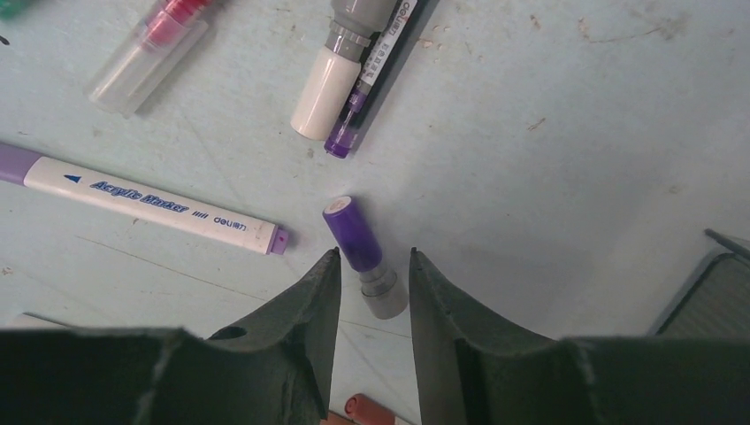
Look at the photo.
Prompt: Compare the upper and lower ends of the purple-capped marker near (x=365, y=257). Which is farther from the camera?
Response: The lower end.

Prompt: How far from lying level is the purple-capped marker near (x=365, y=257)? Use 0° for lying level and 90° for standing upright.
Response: 0°.

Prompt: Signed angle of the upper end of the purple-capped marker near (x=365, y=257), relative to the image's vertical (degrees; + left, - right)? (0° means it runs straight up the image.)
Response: 29

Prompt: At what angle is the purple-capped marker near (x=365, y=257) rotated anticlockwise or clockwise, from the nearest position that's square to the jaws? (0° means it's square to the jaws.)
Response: 26° anticlockwise.

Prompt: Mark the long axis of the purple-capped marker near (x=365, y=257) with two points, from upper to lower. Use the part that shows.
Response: (x=333, y=200) and (x=397, y=314)

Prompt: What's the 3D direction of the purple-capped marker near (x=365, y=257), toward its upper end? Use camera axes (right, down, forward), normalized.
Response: x=-0.41, y=-0.80, z=-0.44

